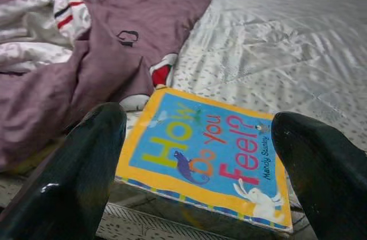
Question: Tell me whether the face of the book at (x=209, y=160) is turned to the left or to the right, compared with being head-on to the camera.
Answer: to the right

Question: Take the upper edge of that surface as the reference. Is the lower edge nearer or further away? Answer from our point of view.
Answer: nearer

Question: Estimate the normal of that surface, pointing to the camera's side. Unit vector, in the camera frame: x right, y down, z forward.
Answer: (0.14, -0.72, -0.69)

